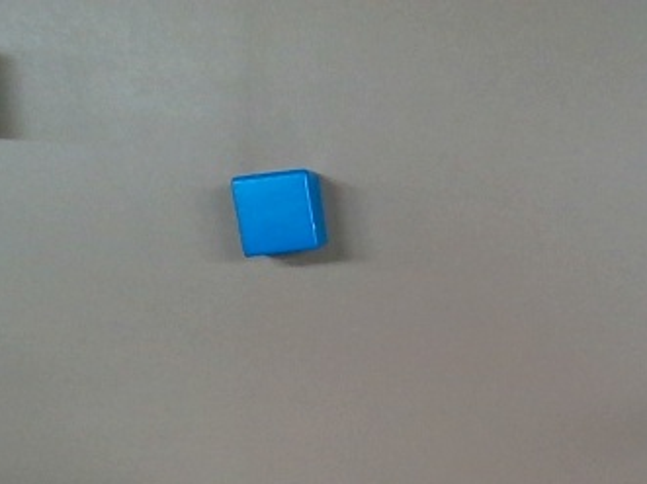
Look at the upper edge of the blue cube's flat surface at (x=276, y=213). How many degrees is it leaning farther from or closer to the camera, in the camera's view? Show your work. Normal (right, down, forward): [-0.13, 0.16, -0.98]
Result: 7 degrees closer.
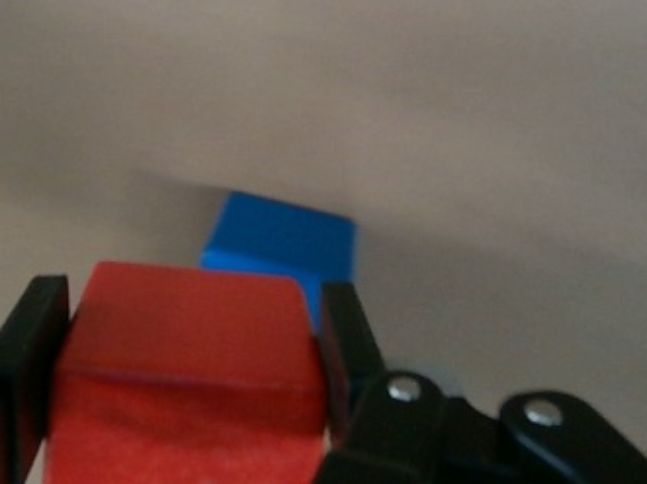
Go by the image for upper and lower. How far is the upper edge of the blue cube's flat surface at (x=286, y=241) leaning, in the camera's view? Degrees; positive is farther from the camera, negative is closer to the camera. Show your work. Normal (right, down, forward): [0.23, -0.85, -0.47]
Result: 61
